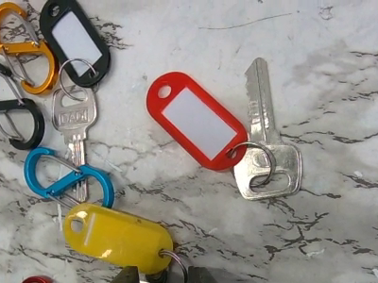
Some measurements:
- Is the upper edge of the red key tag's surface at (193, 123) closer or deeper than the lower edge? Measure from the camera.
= Deeper.
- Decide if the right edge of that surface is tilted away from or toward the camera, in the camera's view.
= Toward the camera.
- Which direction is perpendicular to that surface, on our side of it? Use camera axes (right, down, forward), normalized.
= [-0.24, -0.30, -0.92]
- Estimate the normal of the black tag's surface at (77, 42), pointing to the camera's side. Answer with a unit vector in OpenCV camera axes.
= [-0.34, -0.20, -0.92]
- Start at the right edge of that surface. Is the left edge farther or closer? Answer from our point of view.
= Farther.
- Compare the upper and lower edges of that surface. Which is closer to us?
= The lower edge.
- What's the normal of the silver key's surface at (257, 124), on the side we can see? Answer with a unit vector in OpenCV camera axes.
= [-0.34, -0.21, -0.92]
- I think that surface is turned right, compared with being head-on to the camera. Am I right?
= No.
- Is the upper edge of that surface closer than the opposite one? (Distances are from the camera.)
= No.
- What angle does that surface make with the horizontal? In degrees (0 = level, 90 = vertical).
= 3 deg.
